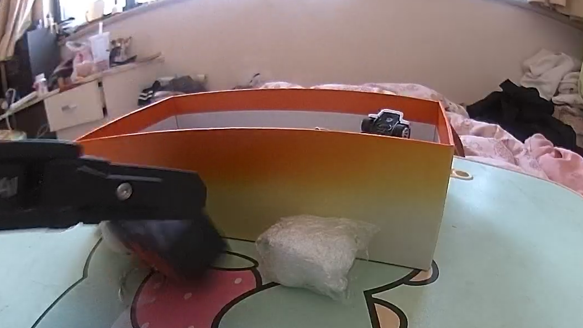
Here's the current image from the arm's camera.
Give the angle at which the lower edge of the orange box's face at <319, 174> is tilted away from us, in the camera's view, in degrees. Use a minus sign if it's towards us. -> 24
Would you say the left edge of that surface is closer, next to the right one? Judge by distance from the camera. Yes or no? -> No.
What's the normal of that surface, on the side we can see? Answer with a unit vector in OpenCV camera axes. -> [-0.33, 0.36, -0.87]
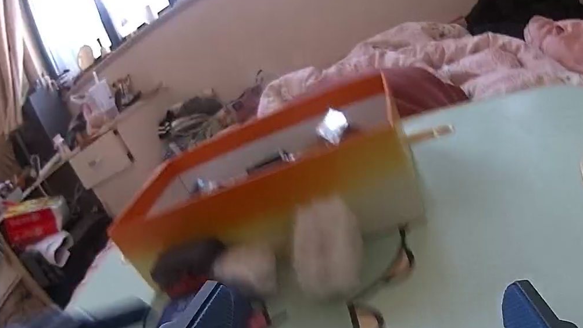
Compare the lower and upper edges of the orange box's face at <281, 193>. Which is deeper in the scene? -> The lower edge.
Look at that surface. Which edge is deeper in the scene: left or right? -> The left edge.
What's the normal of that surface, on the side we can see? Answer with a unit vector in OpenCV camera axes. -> [-0.17, 0.49, -0.85]
